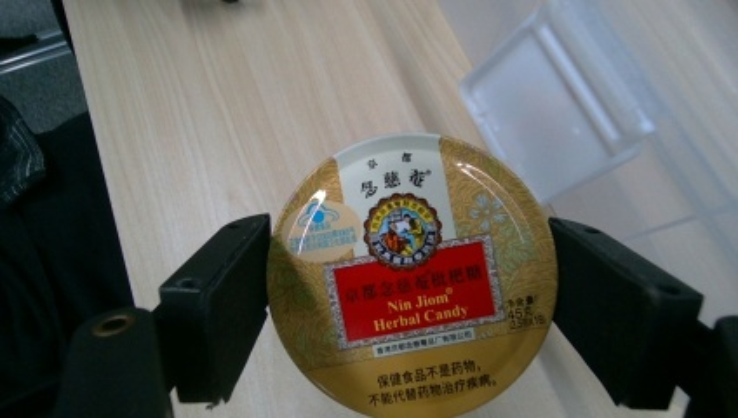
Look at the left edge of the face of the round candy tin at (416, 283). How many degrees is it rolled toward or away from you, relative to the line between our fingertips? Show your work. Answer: Normal (right, down, forward): [-0.02, -0.03, -1.00]
Line between the fingertips: [1.00, 0.01, 0.01]
Result: 2 degrees away
